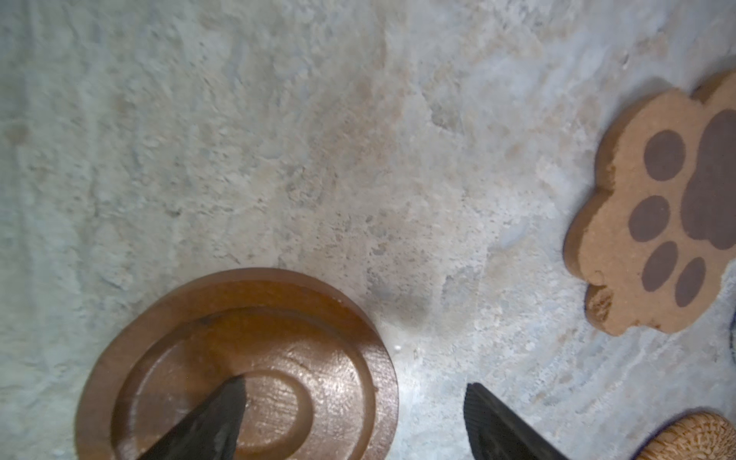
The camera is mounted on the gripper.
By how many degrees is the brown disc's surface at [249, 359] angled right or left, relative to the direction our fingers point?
right by 12°
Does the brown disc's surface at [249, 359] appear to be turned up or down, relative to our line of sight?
down
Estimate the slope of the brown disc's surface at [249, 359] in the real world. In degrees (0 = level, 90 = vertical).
1°
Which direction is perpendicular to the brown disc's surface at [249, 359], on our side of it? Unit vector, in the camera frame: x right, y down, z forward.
[0.23, 0.18, -0.95]
